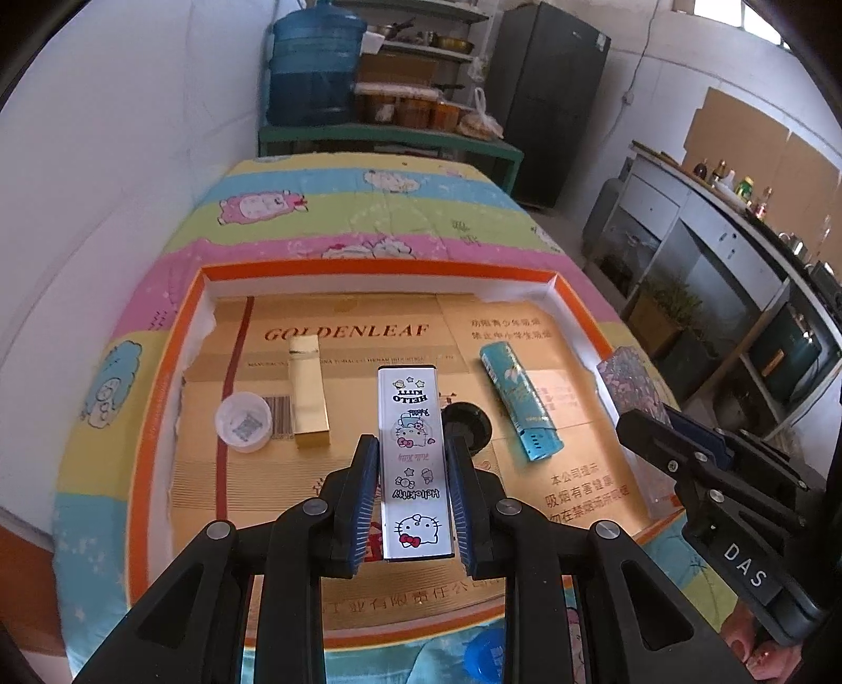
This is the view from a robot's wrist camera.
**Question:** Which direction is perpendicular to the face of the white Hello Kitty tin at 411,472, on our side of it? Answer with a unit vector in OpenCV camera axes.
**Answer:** x=0.08, y=-0.57, z=-0.82

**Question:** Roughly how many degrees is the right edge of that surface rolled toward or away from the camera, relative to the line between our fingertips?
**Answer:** Away by 3°.

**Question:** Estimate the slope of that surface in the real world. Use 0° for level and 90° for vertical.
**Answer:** 11°.

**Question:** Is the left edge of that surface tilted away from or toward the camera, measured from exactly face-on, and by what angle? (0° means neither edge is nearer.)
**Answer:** Toward by 3°.

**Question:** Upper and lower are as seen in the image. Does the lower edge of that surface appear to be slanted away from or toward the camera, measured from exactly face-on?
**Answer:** Toward.

